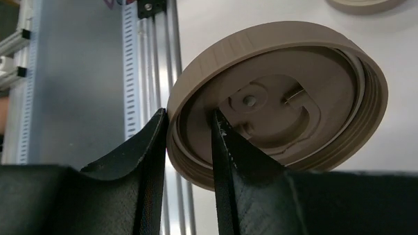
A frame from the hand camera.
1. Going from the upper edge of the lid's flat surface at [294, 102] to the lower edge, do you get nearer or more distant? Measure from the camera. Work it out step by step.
Normal (right, down, forward): (0.11, 0.69, -0.71)
Result: More distant.
